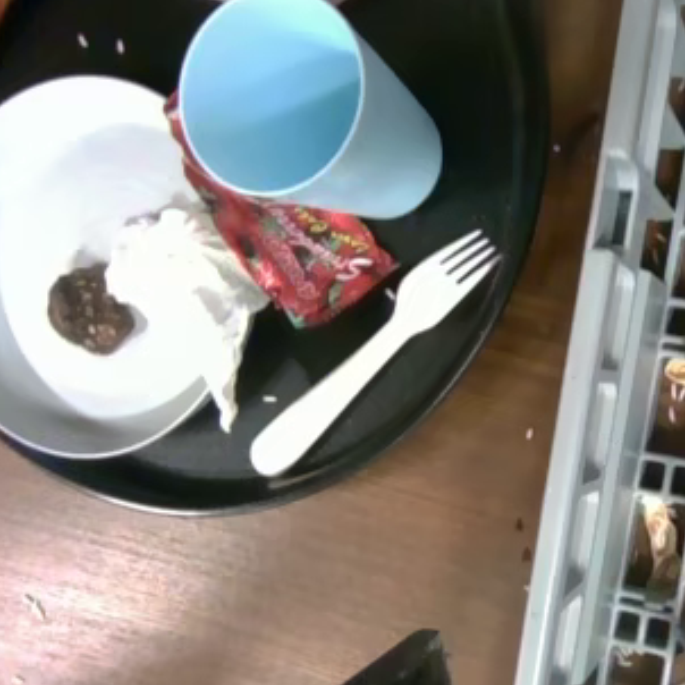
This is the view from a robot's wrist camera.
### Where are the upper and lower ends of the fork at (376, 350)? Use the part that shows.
(486, 238) and (258, 471)

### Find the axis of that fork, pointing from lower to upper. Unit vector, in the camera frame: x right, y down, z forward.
(0.62, -0.69, -0.37)

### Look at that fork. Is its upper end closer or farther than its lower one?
closer

